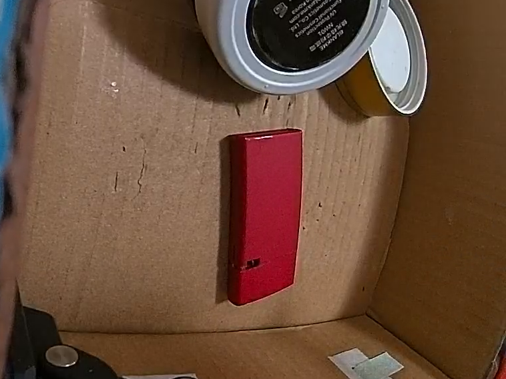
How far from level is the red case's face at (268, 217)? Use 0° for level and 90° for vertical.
1°.
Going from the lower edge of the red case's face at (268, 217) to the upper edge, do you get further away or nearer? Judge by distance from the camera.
Nearer.
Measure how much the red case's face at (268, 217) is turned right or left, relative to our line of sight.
Right by 40°.
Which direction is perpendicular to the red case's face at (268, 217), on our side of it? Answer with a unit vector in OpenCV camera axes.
(0.60, 0.23, -0.77)
